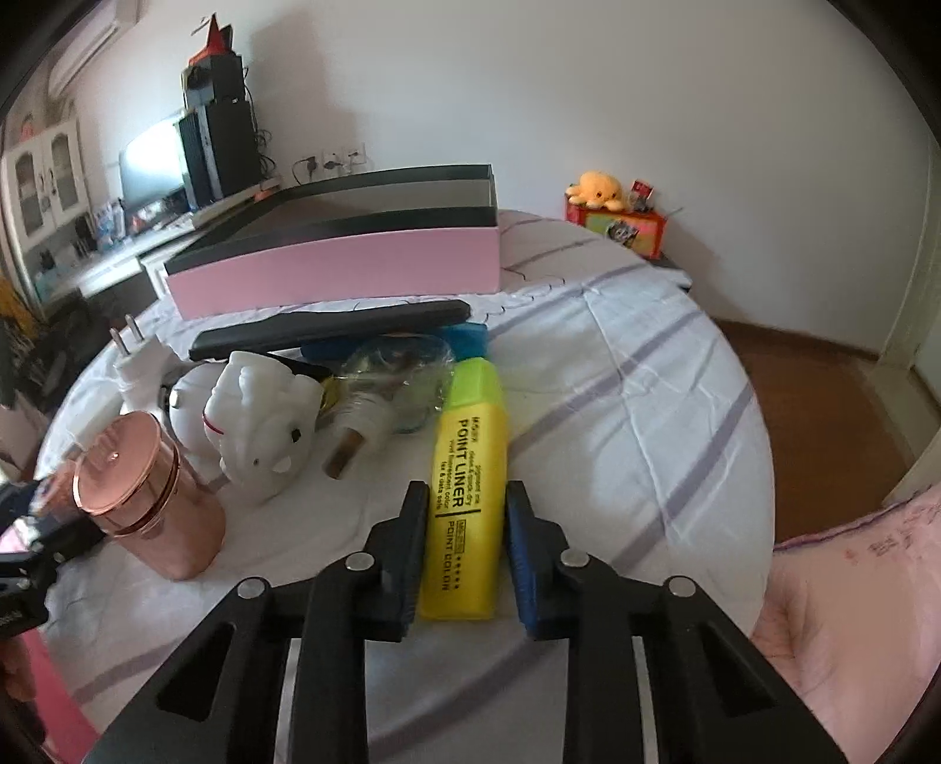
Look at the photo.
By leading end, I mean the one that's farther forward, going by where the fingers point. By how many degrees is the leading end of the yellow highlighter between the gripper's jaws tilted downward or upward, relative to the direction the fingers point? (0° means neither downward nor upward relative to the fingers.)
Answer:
Up by 36°.
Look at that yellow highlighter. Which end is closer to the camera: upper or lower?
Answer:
Lower.
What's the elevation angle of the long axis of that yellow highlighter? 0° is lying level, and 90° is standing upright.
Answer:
6°.
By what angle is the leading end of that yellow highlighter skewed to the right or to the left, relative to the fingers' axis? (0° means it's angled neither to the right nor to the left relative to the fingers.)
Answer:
Right by 6°.
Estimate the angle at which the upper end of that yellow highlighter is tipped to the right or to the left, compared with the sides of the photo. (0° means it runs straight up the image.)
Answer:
Right by 5°.
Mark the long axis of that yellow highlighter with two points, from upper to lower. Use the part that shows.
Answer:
(478, 357) and (454, 623)
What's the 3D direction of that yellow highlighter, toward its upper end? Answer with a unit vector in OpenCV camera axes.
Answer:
[0.07, -0.73, 0.68]
